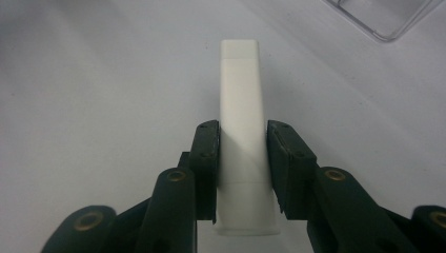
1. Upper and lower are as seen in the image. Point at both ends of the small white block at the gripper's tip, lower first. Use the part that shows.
x=246, y=235 and x=238, y=39
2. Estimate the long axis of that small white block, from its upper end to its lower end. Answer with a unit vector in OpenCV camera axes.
x=0.02, y=0.97, z=-0.24
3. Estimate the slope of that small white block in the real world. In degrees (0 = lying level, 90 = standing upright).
0 degrees
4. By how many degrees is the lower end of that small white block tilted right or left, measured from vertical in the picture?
2 degrees right
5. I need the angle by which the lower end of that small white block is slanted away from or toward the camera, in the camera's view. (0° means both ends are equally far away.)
14 degrees toward the camera
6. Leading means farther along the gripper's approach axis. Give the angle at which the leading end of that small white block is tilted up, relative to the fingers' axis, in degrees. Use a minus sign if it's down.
58
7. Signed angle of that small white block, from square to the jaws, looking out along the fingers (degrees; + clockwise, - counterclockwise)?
-1
